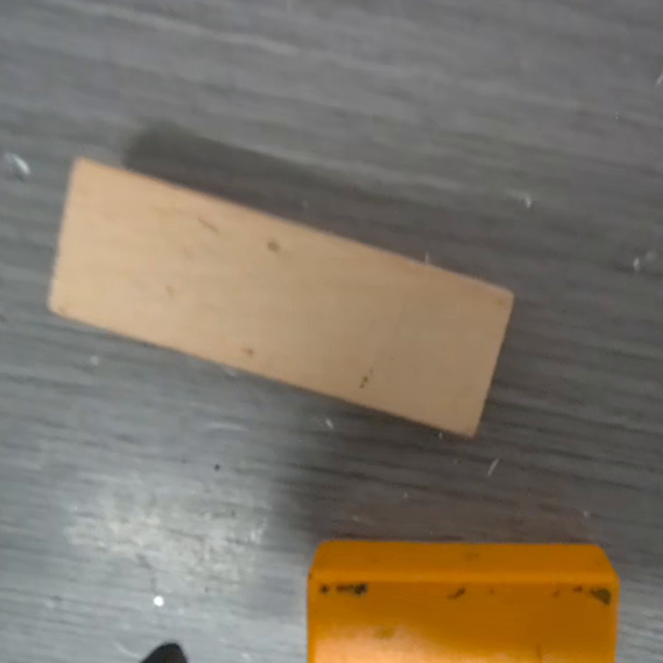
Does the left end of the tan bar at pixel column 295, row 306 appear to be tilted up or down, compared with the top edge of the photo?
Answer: up
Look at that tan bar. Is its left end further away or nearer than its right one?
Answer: further away
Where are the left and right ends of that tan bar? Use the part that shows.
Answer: column 56, row 226 and column 493, row 374
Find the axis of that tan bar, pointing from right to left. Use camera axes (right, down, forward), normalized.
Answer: x=-0.95, y=-0.30, z=0.12
